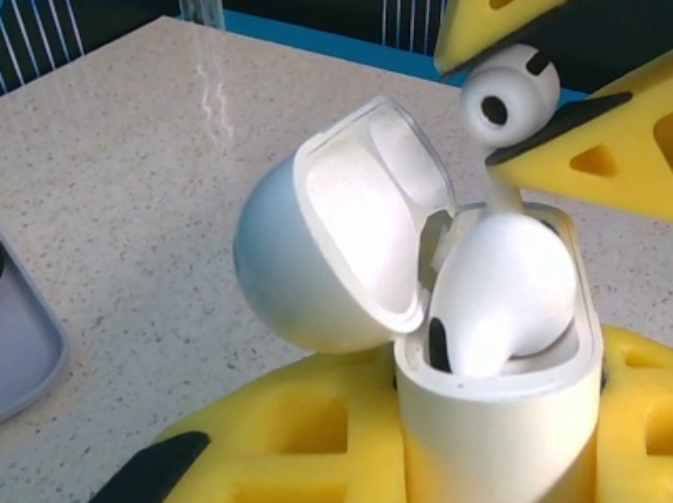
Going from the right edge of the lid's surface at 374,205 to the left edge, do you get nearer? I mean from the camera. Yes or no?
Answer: Yes
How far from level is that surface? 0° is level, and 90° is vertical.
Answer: 52 deg
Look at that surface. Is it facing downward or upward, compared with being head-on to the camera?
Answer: Upward
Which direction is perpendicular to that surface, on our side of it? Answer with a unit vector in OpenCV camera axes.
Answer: [0.75, -0.42, -0.51]
